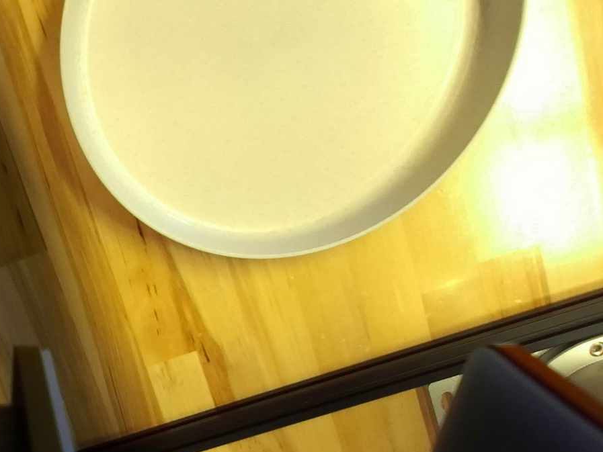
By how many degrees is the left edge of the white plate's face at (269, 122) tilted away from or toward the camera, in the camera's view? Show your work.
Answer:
Normal (right, down, forward): x=0.29, y=0.08, z=-0.95
Result: 15 degrees toward
